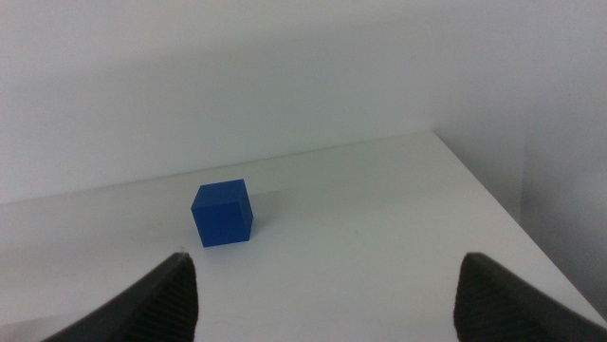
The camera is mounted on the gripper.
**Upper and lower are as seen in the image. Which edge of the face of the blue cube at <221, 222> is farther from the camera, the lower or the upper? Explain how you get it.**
Normal (right, down, forward): [0.09, 0.52, -0.85]
Result: the lower edge

